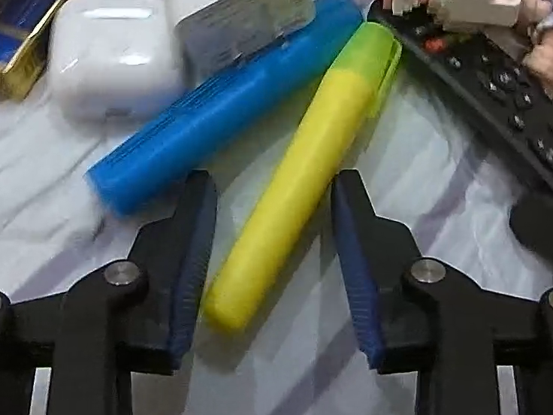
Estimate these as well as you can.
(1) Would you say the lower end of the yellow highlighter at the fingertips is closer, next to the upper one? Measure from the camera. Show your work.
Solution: Ends: lower (217, 327); upper (382, 25)
Axis, upper to lower (right, down, forward): (-0.47, 0.84, -0.29)
Result: Yep
